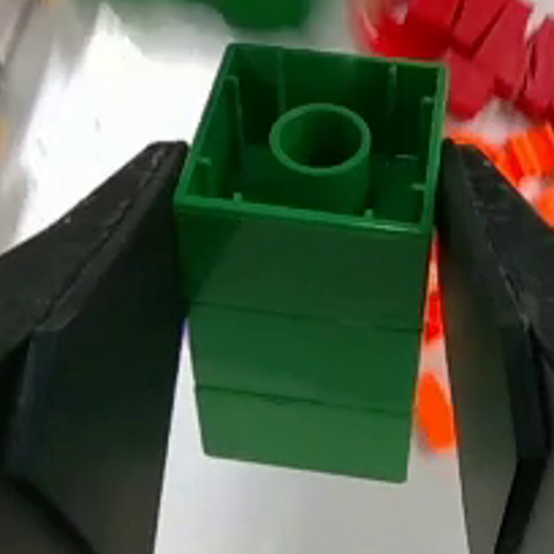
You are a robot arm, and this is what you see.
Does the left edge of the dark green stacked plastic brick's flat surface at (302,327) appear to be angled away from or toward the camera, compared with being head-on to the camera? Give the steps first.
Normal (right, down, forward): x=-0.15, y=0.78, z=-0.61
Result: Away.
